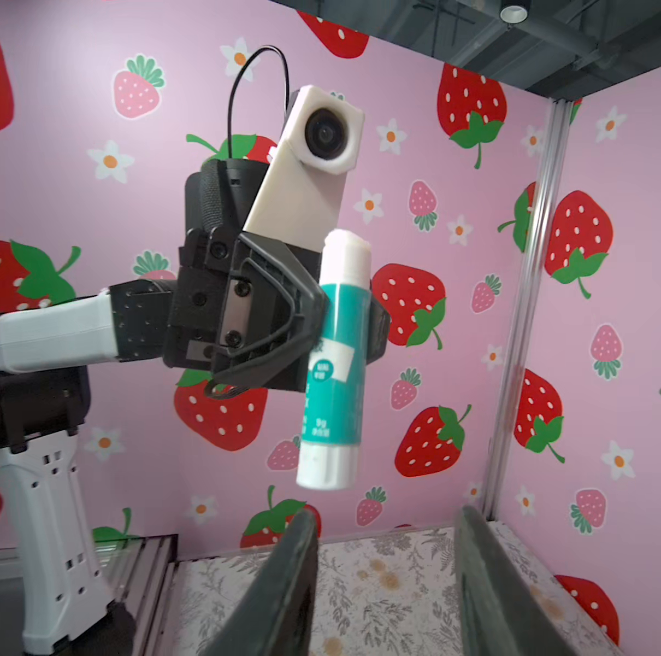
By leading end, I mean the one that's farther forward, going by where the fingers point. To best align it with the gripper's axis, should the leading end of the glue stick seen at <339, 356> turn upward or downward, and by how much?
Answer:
turn it 49° down
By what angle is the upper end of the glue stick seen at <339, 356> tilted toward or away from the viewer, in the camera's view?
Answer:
10° away
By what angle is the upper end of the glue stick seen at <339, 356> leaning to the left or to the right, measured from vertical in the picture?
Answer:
5° right
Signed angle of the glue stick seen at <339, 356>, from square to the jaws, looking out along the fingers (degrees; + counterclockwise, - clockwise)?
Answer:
-5
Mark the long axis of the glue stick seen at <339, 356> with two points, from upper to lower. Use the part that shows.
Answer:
<351, 230> and <326, 490>
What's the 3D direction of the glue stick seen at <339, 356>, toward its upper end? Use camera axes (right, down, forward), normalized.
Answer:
(0.11, -0.97, 0.23)
